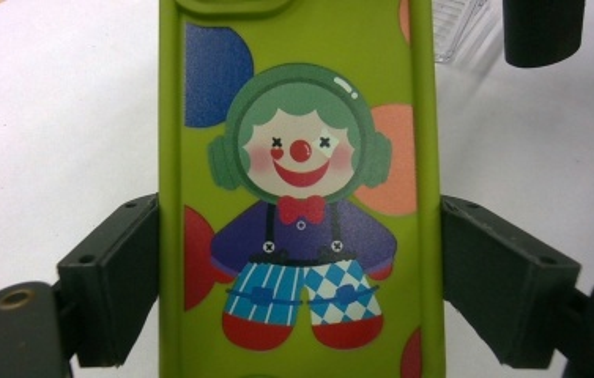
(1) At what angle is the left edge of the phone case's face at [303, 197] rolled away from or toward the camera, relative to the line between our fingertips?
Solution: 0°
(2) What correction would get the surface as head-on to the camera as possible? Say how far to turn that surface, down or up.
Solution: Turn it 1° down
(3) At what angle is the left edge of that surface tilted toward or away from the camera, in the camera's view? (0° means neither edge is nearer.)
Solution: 6° toward
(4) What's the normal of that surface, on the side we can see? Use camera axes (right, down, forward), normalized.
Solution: [0.09, -0.05, -0.99]
